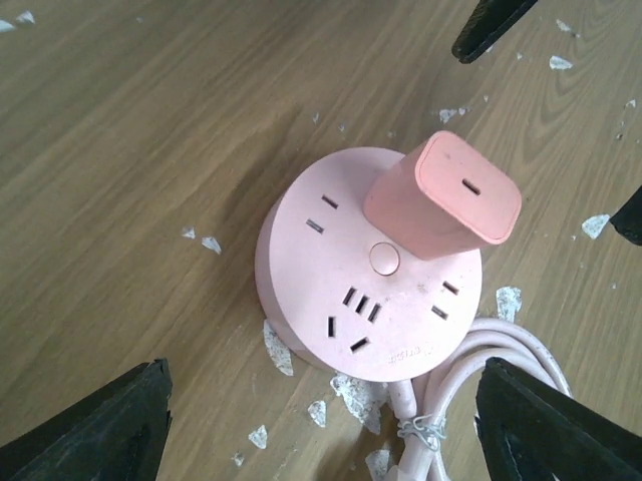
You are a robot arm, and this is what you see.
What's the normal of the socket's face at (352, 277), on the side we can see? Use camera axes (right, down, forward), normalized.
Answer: (0.32, -0.20, -0.92)
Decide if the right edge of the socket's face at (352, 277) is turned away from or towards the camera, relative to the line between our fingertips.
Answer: away from the camera
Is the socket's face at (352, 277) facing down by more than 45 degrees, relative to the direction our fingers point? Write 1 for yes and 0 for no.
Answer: 0
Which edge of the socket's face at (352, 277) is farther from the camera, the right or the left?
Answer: the right edge
